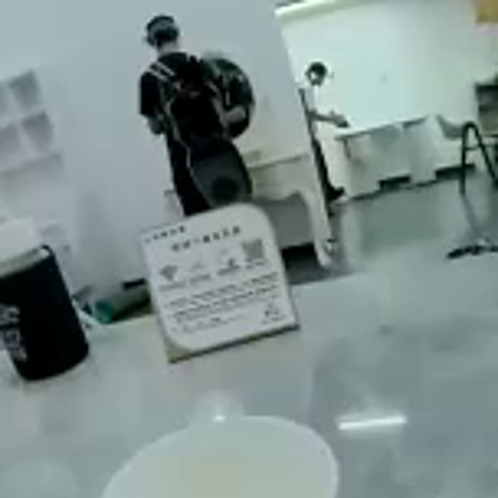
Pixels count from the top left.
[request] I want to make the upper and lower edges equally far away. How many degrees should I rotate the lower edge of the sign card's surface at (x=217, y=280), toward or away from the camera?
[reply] turn it away from the camera by 7°
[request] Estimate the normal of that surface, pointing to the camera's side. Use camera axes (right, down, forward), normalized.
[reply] (0.05, -0.19, -0.98)
